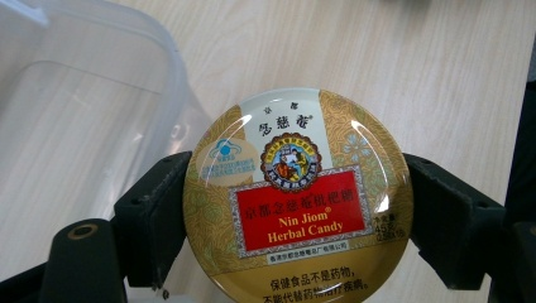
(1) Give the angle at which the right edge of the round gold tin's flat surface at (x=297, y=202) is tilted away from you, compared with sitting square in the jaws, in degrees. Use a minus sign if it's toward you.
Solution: 0
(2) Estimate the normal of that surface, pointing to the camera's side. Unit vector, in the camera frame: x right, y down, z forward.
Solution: [0.01, -0.08, -1.00]
